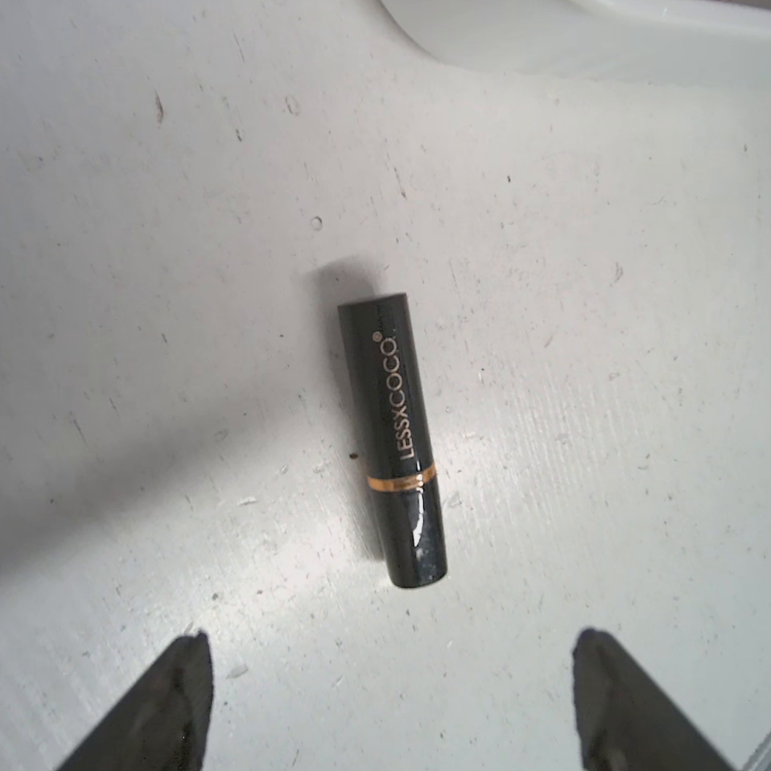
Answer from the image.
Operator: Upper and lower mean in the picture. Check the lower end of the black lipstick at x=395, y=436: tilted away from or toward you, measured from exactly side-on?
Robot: Away from me.
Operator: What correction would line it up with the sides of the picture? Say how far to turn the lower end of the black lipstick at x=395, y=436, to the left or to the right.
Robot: Turn it 9° to the left.
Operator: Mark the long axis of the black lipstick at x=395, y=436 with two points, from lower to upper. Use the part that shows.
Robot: x=419, y=588 and x=373, y=297
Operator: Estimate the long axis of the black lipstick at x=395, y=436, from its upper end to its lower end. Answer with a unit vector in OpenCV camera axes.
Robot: x=0.15, y=0.97, z=0.20
